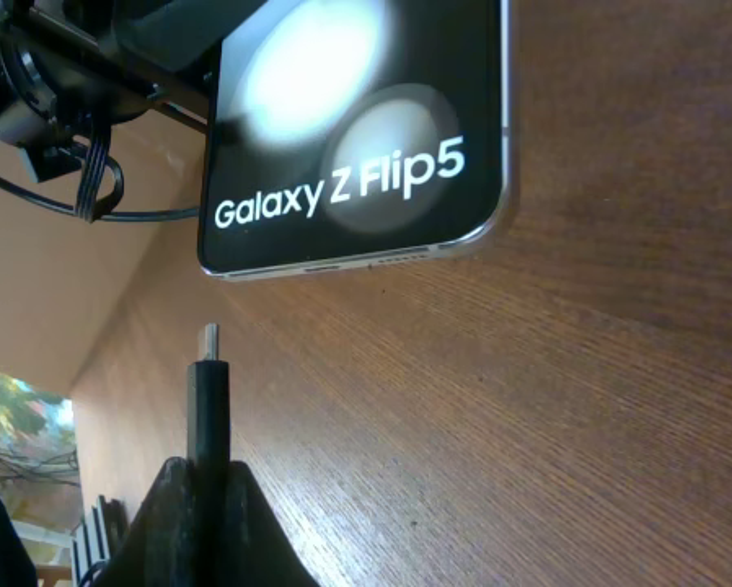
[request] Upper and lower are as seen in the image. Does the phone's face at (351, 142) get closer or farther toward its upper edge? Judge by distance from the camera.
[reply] farther
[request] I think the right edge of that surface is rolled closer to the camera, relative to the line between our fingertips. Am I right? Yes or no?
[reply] yes
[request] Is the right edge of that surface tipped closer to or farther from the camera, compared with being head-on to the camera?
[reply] closer to the camera
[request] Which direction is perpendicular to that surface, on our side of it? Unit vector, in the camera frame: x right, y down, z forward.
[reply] (-0.52, -0.15, -0.84)
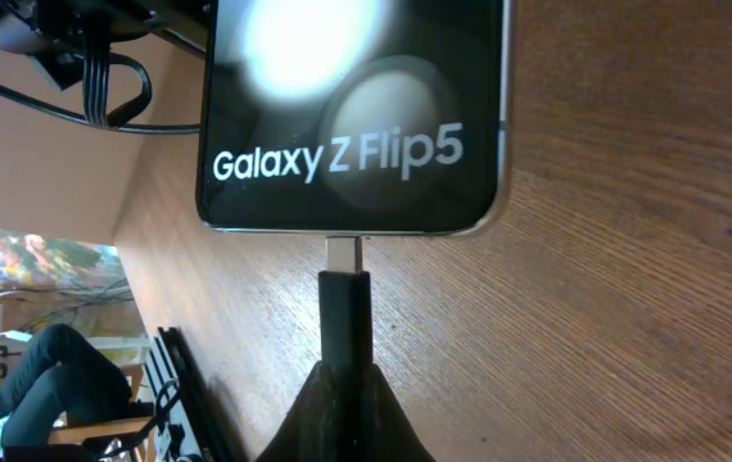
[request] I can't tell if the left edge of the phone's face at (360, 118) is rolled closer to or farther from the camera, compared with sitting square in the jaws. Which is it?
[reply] farther from the camera
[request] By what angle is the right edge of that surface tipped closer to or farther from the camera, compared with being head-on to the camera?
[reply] closer to the camera by 32°
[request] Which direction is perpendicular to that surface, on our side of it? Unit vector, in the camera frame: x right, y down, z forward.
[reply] (-0.49, -0.06, -0.87)
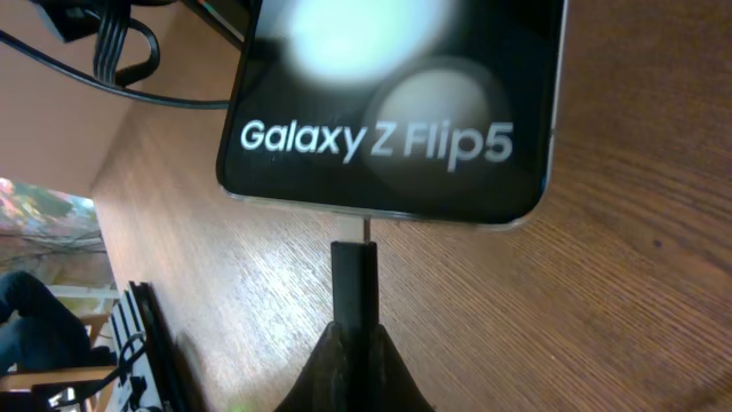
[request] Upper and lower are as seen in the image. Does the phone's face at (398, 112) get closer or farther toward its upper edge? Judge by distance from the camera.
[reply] farther
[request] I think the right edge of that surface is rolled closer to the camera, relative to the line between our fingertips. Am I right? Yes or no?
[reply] yes
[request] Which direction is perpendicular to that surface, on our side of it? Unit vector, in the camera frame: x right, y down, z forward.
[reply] (-0.37, -0.16, -0.92)
